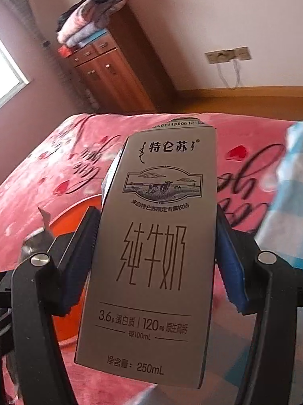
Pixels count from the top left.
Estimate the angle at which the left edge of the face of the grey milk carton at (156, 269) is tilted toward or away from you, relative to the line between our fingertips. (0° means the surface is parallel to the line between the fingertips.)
Away from me by 6°.
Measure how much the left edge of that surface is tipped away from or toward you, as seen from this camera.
Away from me by 7°.
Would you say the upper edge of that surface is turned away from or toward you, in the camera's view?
Away from me.
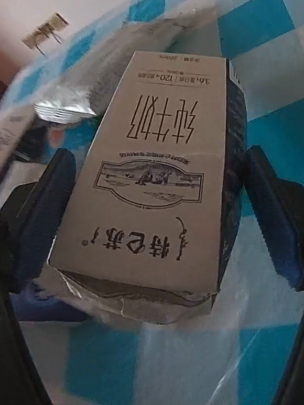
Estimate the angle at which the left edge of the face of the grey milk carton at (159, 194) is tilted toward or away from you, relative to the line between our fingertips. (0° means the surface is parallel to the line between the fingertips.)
Away from me by 1°.
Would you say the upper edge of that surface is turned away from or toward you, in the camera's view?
Away from me.
